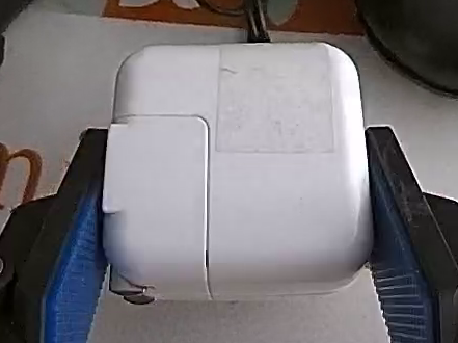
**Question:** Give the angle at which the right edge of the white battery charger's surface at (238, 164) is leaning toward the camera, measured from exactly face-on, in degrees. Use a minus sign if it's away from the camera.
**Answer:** 2

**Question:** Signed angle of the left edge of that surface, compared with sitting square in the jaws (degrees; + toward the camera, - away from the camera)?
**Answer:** -2

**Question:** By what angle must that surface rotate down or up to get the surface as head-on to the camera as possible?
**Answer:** Turn it down by 19 degrees

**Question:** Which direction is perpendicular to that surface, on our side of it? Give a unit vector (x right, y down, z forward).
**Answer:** (-0.04, -0.31, -0.95)

